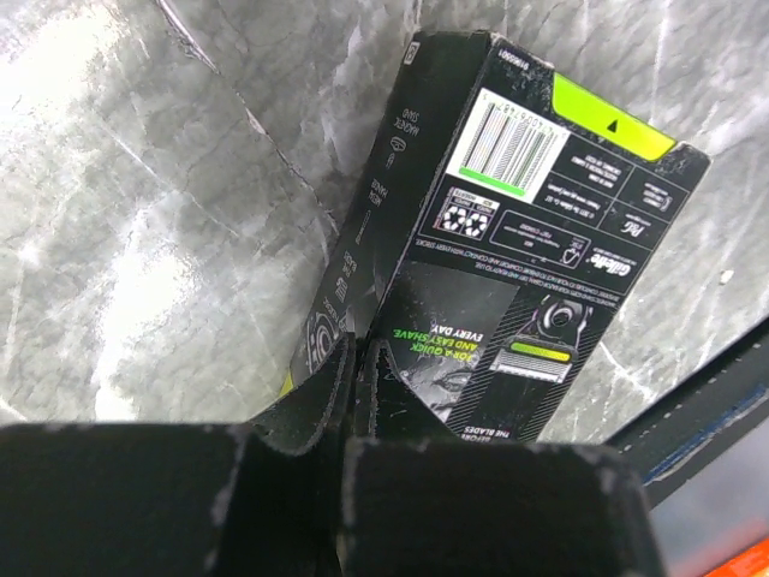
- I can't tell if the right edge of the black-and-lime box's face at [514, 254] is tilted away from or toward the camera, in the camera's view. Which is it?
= away from the camera
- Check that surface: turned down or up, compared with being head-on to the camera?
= down
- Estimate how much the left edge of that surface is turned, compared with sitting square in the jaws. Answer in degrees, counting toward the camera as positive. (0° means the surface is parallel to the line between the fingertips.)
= 18
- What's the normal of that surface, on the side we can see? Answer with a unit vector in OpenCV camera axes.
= [0.30, 0.47, -0.83]
